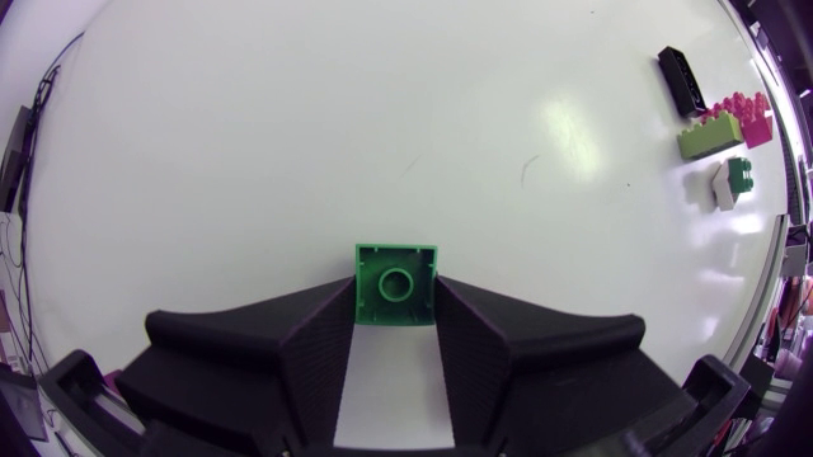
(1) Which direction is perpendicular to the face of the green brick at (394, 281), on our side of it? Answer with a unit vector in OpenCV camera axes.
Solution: (0.03, -0.02, -1.00)
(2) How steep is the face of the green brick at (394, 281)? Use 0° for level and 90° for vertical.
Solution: 2°
